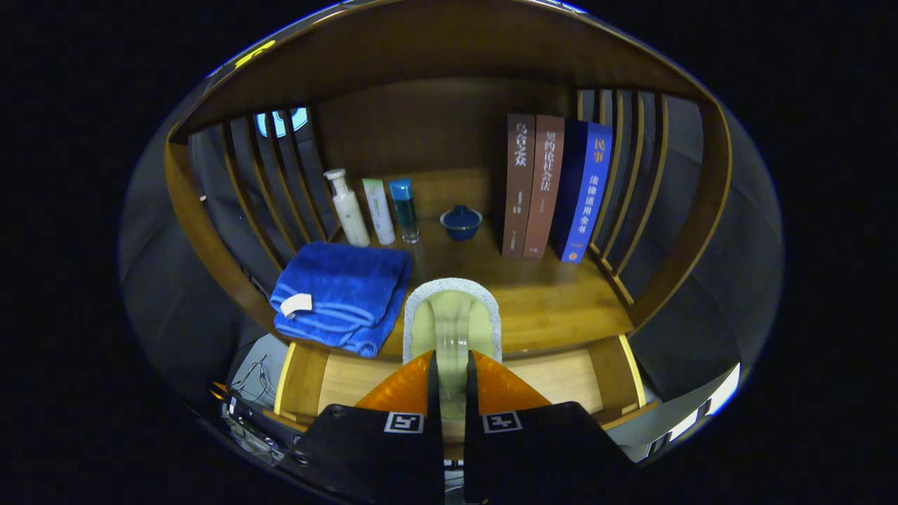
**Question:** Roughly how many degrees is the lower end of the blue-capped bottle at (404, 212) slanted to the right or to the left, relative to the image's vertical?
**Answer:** Right by 12°.

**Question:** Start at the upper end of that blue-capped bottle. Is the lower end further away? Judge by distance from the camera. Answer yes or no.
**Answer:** Yes.

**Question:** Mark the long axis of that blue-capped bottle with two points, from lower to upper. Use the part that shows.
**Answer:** (412, 244) and (398, 179)

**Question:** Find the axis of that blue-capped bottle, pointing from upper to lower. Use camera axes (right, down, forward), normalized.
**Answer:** (0.07, 0.77, 0.64)

